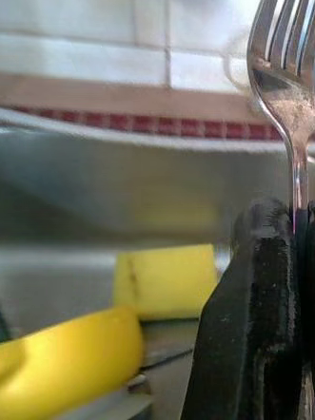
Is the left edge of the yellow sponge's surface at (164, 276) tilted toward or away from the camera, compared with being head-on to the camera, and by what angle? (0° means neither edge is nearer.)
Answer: 6° away from the camera
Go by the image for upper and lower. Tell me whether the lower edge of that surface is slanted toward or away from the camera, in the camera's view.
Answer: toward the camera
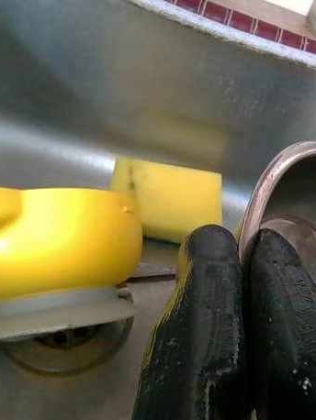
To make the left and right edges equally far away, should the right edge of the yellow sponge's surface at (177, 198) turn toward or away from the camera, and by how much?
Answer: turn it 9° toward the camera
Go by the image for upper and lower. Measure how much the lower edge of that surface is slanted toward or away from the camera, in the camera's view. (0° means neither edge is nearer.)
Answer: 29° toward the camera
